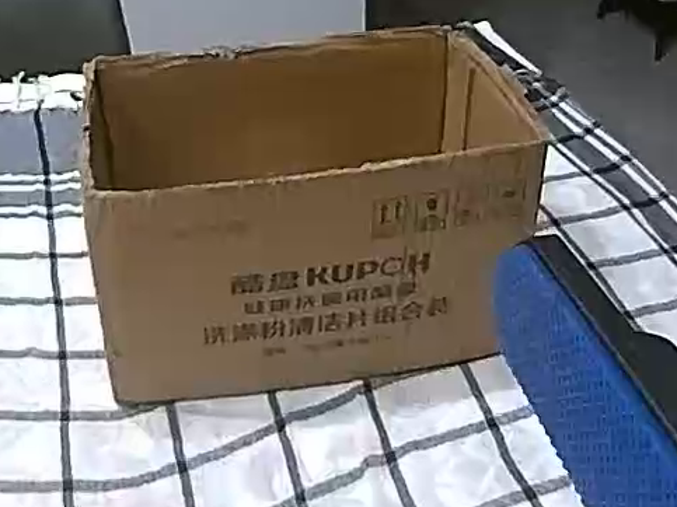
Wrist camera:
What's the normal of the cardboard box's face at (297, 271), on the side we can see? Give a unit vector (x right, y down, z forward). x=0.21, y=0.63, z=-0.75
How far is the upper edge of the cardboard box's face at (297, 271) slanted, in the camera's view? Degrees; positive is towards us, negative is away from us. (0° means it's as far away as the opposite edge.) 41
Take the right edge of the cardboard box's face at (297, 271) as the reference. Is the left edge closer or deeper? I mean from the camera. closer
